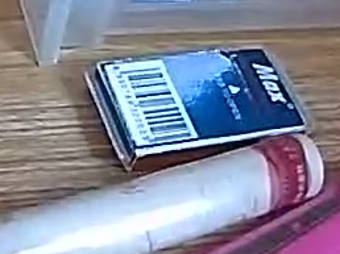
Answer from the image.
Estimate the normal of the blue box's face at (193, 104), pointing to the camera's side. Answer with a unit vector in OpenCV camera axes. x=0.25, y=-0.63, z=-0.73
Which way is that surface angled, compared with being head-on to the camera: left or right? Right.
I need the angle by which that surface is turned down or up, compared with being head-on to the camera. Up by 43°.
